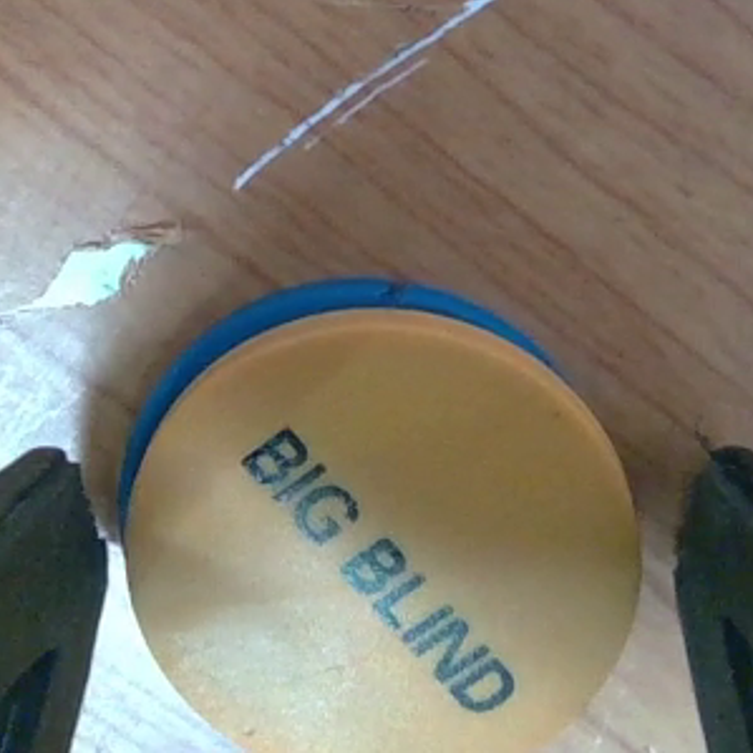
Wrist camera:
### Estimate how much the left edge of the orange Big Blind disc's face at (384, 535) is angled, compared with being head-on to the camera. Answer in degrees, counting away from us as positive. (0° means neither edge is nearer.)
2

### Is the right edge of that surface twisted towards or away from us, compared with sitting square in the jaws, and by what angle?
1 deg towards.

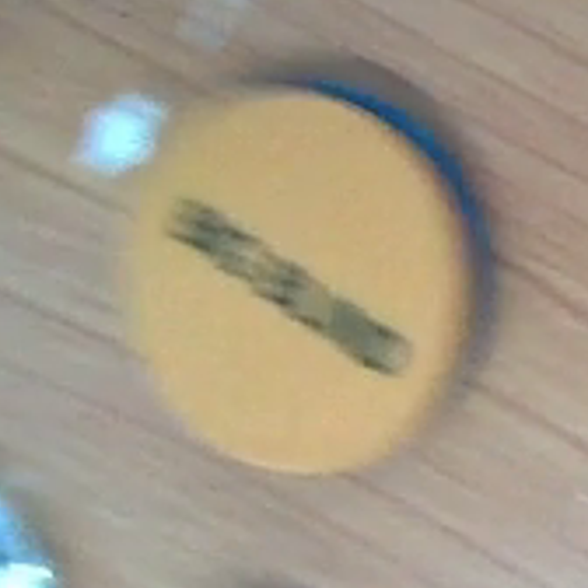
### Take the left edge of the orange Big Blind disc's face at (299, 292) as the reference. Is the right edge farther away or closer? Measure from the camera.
Closer.

